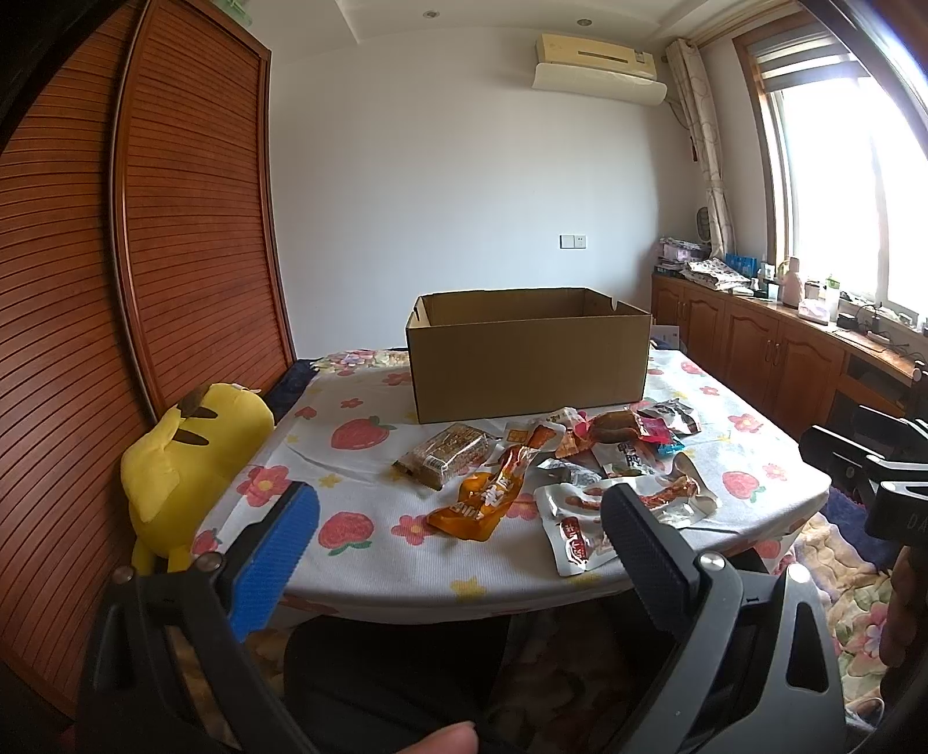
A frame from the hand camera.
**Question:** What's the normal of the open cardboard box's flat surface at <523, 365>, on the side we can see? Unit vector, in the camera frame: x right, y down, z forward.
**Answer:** x=0.06, y=0.40, z=-0.91

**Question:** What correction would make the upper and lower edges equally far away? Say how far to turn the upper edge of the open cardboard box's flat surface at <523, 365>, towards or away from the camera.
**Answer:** turn it 22 degrees away from the camera

